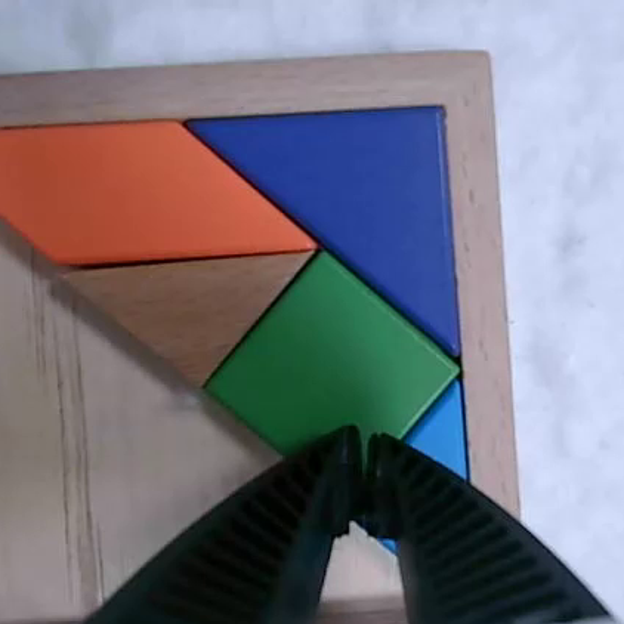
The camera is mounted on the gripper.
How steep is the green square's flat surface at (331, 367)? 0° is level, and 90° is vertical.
0°.
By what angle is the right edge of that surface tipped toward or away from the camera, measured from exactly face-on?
Toward by 1°.
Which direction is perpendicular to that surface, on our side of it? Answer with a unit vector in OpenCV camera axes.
[-0.04, -0.01, -1.00]
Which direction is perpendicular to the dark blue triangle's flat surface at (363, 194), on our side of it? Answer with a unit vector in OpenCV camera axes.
[-0.01, -0.04, -1.00]
